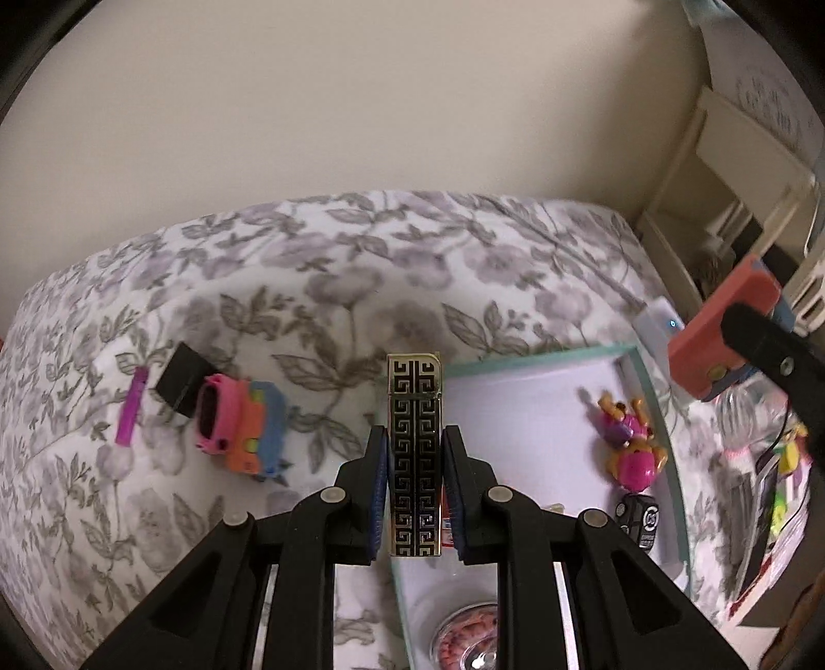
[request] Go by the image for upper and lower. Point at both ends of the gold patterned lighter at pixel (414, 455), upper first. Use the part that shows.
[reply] (414, 353) and (414, 556)
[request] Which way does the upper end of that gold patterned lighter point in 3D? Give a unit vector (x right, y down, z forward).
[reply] (0.00, -0.98, 0.22)
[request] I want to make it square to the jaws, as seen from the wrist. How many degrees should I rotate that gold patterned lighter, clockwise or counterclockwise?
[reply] 0 deg
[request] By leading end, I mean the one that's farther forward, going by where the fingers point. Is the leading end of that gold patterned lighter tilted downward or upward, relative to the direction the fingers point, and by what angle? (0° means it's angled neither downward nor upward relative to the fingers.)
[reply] 66 deg up
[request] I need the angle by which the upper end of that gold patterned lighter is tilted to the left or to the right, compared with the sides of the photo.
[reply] 0 deg
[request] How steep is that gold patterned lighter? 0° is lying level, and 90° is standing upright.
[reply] 19 deg
